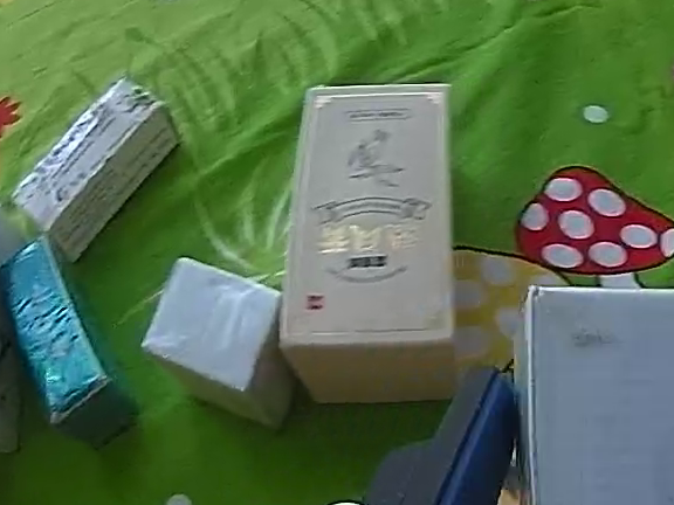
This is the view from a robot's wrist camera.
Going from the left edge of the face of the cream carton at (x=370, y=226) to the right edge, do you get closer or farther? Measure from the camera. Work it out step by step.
Normal (right, down, forward): (-0.19, -0.48, -0.86)
Result: closer
